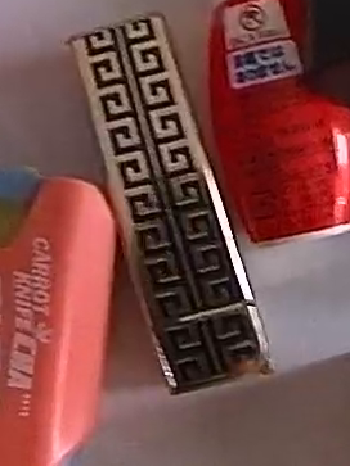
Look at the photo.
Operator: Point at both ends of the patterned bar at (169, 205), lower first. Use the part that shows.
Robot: (229, 383) and (113, 21)
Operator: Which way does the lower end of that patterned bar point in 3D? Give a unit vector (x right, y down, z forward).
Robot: (0.28, 0.96, 0.00)
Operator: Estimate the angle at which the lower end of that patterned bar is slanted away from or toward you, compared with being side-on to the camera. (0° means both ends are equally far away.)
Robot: Toward by 2°.
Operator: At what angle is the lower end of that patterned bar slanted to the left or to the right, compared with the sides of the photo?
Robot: Right by 18°.
